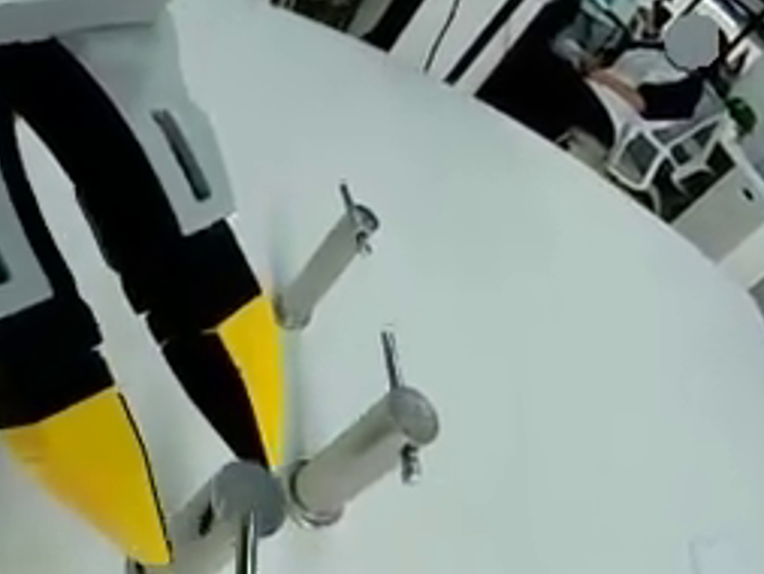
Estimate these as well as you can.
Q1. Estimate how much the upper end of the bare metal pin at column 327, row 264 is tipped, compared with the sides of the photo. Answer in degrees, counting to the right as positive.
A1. 39

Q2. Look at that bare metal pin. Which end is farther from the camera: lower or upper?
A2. Lower

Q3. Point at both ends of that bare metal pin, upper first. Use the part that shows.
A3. column 373, row 207 and column 280, row 322

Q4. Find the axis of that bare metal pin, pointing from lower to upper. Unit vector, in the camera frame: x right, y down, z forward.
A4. [0.56, -0.60, -0.57]

